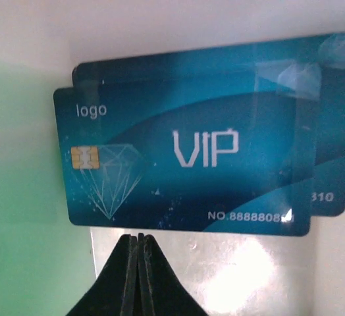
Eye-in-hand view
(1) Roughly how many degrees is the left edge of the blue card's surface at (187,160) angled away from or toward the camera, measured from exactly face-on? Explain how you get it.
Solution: Normal (right, down, forward): [-0.11, 0.23, -0.97]
Result: 3 deg away
